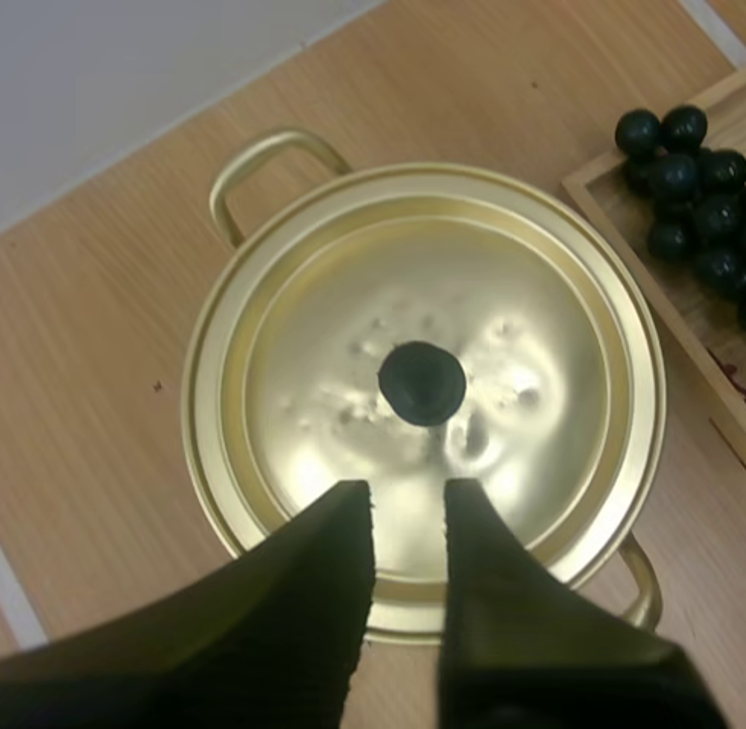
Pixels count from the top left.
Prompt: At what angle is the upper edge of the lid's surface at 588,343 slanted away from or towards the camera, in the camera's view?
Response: away from the camera by 12 deg

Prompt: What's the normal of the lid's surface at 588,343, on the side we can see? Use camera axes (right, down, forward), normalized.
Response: x=-0.17, y=-0.17, z=-0.97

